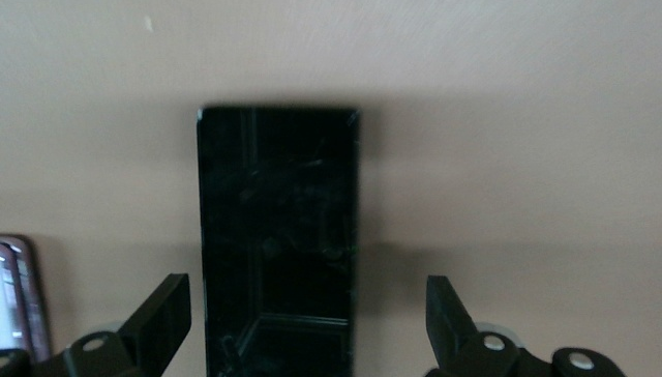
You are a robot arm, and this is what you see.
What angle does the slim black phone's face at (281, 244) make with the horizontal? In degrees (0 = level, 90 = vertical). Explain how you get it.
Normal (right, down, forward): [-0.07, 0.30, -0.95]
Up: [-0.08, 0.32, -0.94]
Result: 2 deg

